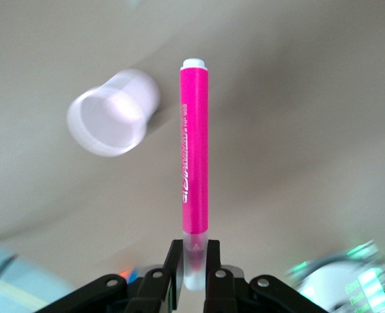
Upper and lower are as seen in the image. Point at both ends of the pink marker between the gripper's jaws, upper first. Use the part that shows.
column 192, row 58 and column 196, row 290
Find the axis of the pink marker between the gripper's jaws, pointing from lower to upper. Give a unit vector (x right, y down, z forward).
x=-0.02, y=-0.97, z=-0.24
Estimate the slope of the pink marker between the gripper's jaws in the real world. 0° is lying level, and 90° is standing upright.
21 deg.
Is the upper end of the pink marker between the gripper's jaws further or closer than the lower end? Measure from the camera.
Closer.
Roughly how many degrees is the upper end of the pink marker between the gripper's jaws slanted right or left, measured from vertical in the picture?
1 deg left.
